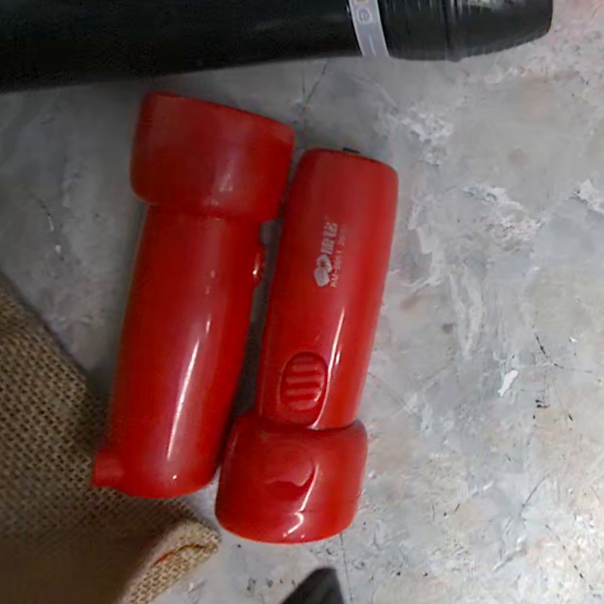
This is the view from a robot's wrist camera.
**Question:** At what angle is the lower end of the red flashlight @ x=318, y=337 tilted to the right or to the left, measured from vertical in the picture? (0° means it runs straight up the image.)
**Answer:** left by 10°

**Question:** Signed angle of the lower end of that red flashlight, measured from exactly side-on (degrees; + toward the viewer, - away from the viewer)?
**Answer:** -7

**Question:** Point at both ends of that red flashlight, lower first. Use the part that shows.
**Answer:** x=282, y=542 and x=350, y=153

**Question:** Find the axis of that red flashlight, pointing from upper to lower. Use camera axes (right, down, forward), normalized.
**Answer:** x=-0.15, y=0.99, z=0.08

